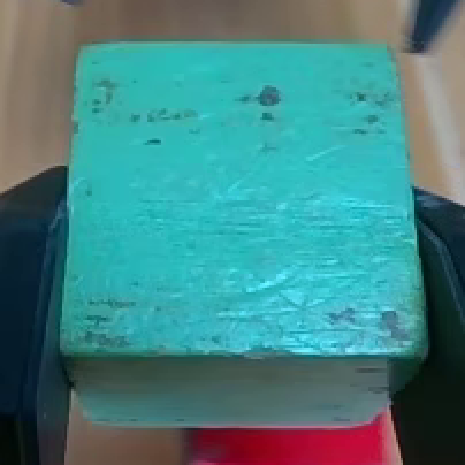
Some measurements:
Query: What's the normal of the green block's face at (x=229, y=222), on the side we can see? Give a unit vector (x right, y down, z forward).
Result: [0.05, -0.44, -0.90]
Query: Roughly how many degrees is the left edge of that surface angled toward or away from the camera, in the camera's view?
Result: toward the camera by 3 deg
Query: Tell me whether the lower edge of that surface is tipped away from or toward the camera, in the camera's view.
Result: toward the camera
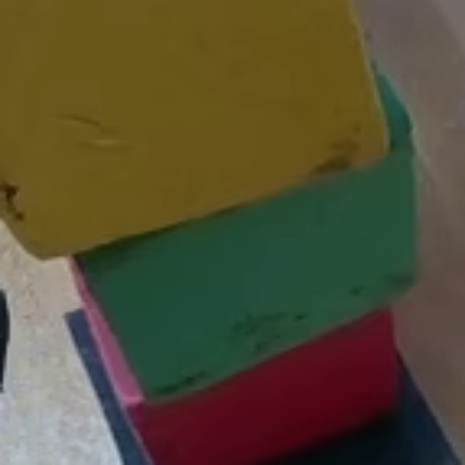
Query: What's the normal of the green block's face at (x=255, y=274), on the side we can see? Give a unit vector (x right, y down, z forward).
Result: [0.31, 0.77, -0.56]
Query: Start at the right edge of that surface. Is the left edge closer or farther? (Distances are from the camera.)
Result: closer
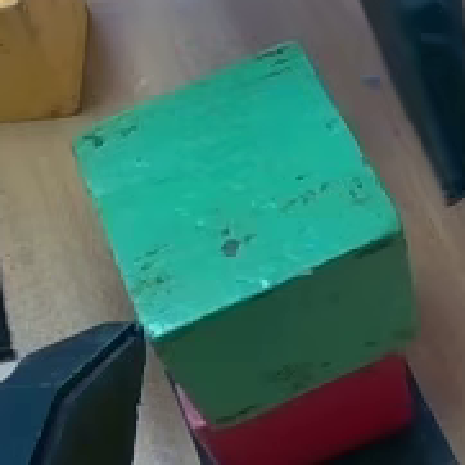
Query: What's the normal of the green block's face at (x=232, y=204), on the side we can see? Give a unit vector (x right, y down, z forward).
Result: [-0.20, -0.52, -0.83]
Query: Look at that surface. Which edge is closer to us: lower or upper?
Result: the lower edge
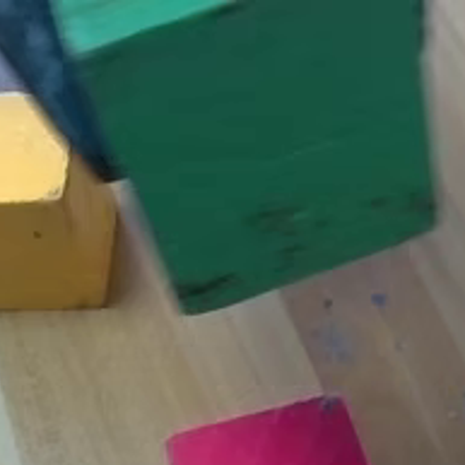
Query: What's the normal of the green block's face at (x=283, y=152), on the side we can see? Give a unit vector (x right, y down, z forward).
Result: [0.21, 0.65, -0.73]
